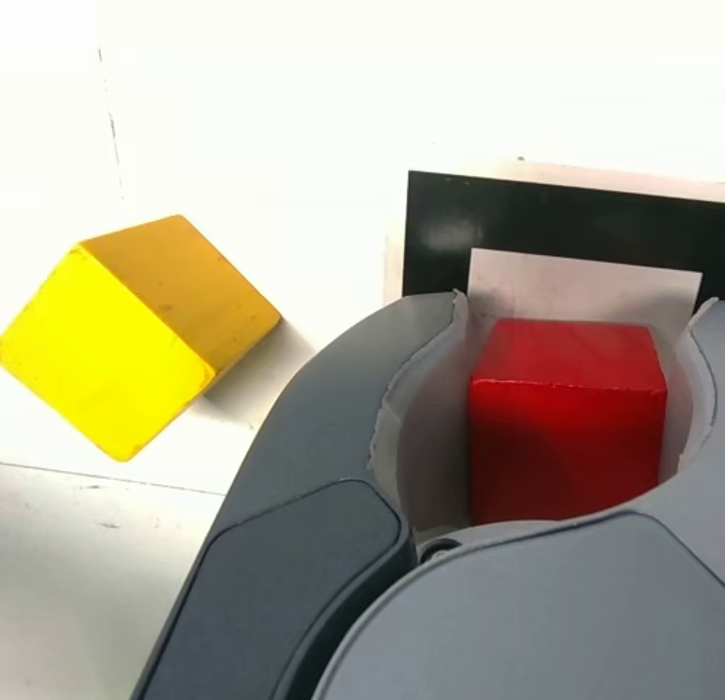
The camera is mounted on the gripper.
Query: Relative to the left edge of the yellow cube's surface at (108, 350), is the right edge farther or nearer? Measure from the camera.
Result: Nearer.
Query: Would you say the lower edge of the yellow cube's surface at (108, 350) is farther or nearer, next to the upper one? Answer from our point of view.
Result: Farther.
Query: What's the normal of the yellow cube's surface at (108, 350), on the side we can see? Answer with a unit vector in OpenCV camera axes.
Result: (-0.24, 0.36, -0.90)
